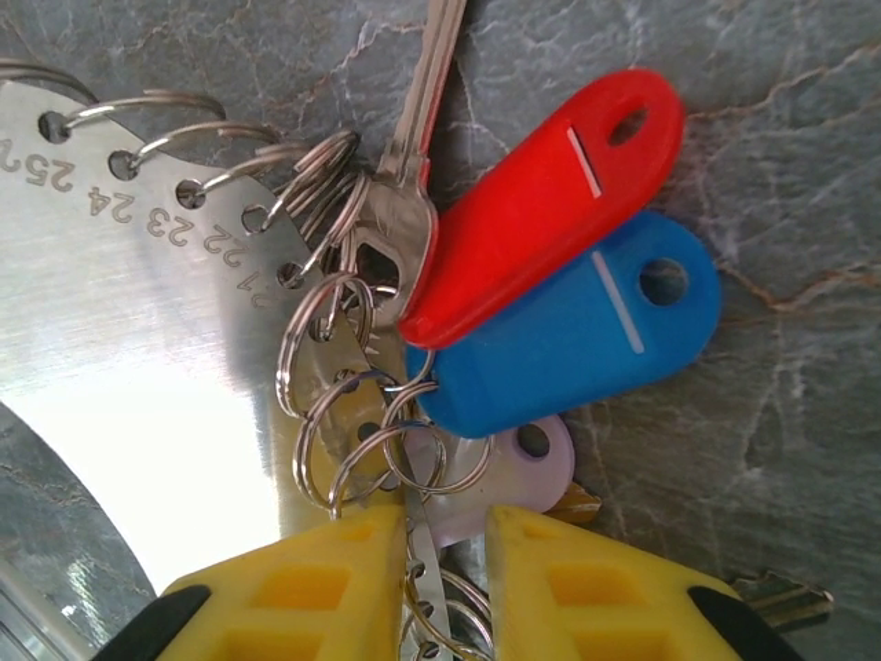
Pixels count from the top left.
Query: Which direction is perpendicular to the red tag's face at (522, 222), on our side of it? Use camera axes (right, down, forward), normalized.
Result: [-0.63, -0.02, -0.78]
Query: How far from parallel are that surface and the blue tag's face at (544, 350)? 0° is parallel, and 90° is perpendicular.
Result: 17 deg.
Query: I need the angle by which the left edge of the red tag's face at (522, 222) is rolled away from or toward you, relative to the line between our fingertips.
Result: Away by 38 deg.
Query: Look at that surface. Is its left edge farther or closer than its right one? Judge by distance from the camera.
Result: Farther.
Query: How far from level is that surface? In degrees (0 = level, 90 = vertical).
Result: 17 deg.
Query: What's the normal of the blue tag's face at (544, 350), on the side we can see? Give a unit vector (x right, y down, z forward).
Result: [-0.50, 0.24, -0.83]
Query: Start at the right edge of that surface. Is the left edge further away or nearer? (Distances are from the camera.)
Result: Further away.
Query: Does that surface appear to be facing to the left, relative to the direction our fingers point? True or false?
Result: True.
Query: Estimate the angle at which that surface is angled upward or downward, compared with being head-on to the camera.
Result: Down by 17 deg.
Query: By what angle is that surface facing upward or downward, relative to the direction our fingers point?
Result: Up by 11 deg.
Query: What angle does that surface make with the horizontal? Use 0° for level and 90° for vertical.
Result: 2 deg.
